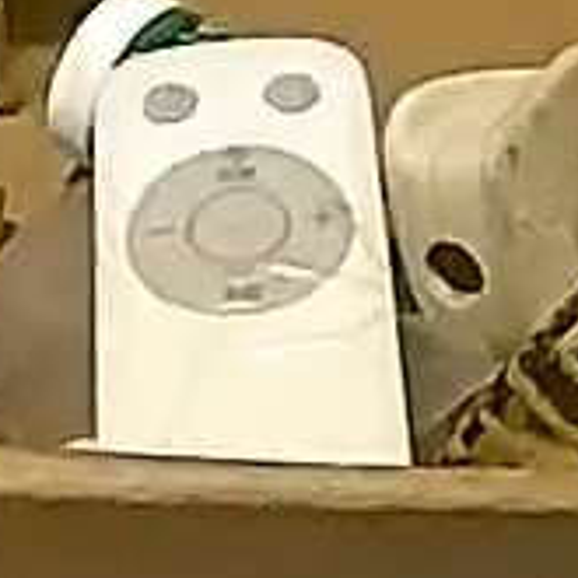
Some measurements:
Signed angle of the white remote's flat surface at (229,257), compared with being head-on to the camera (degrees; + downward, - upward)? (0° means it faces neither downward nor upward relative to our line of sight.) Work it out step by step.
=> Normal (right, down, forward): [-0.09, -0.65, -0.76]
Result: -41
